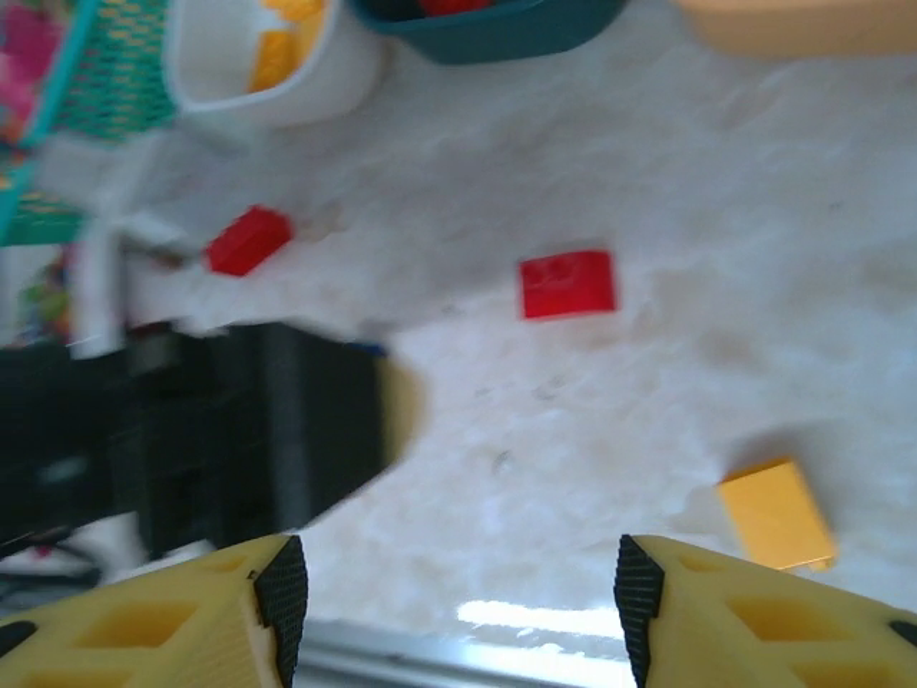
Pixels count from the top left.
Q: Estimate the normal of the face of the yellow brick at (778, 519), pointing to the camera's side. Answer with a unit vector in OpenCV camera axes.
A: x=-0.51, y=-0.06, z=-0.86
